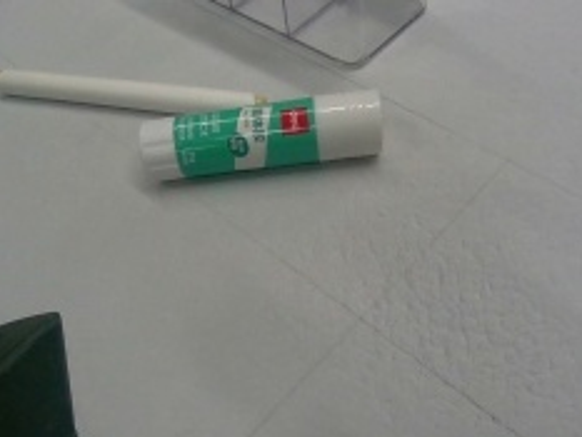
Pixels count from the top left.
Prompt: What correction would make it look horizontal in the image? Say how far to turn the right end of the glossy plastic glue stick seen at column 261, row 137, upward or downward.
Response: turn it 8° down

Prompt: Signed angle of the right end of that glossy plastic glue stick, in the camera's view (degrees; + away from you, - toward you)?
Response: -6

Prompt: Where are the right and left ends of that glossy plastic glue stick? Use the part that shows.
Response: column 380, row 121 and column 142, row 153

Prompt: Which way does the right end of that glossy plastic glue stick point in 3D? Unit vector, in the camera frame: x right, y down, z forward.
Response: x=0.99, y=-0.12, z=-0.07

